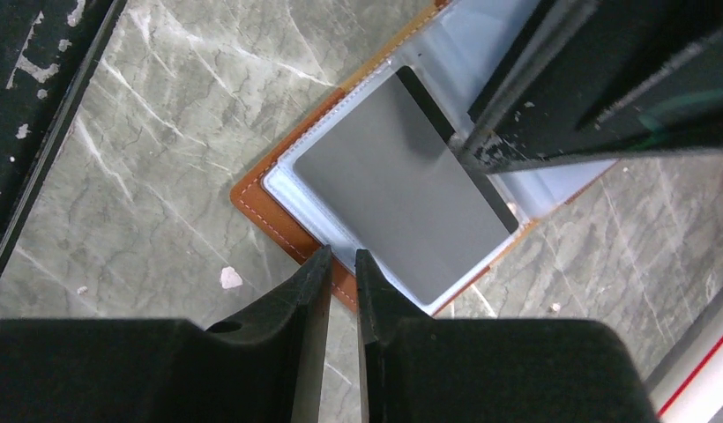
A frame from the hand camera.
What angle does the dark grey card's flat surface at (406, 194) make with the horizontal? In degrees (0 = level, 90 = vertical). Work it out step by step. Normal (right, down, forward): x=0.17, y=0.30, z=-0.94
Up: x=0.21, y=0.32, z=-0.92
Result: 3 degrees
